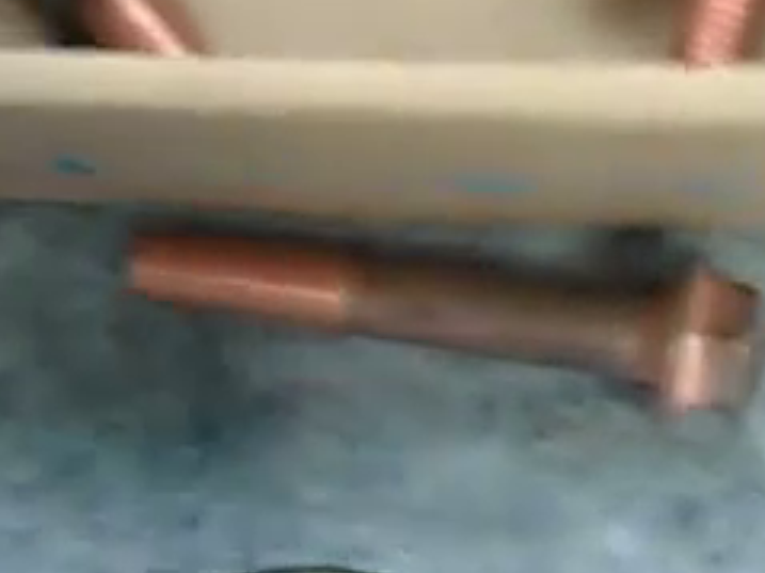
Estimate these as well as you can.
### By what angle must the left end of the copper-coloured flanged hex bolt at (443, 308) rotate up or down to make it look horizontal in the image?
turn it 9° down

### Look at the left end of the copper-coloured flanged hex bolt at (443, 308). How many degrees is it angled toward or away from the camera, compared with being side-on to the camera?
12° away

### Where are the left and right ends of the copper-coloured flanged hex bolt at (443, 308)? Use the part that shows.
(129, 259) and (761, 356)

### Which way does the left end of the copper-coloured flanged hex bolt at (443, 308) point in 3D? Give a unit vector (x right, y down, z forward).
x=-0.96, y=-0.14, z=0.25

